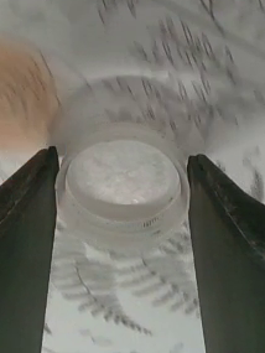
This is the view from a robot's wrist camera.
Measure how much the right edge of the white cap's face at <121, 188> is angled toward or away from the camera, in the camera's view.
toward by 5 degrees
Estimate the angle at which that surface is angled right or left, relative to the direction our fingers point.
left by 3 degrees
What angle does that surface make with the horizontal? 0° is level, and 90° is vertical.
7 degrees
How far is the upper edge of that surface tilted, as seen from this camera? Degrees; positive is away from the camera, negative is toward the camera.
-38
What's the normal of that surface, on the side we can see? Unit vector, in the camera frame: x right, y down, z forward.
x=-0.05, y=0.59, z=-0.80
